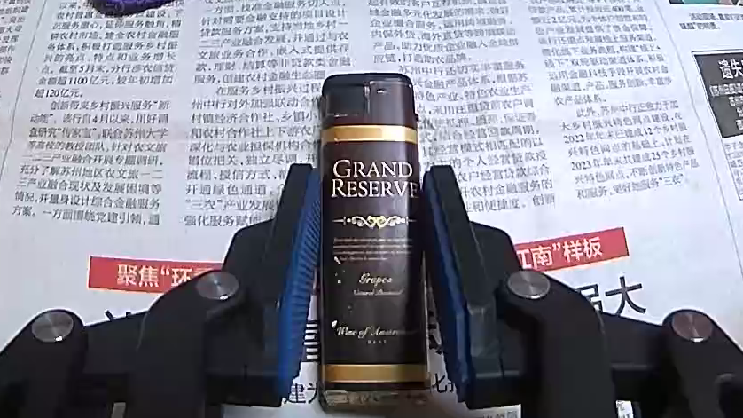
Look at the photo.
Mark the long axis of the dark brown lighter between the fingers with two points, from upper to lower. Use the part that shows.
(367, 73) and (374, 405)
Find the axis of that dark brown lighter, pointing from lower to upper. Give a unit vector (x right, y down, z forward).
(-0.02, -0.96, 0.28)
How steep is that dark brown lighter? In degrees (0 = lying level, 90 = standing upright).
1 deg
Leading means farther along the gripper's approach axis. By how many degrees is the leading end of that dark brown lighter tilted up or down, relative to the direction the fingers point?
up by 41 deg
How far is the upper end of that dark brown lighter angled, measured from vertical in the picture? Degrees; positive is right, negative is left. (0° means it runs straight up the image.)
-1
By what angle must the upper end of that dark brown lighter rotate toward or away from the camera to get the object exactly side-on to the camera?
turn it toward the camera by 14 deg
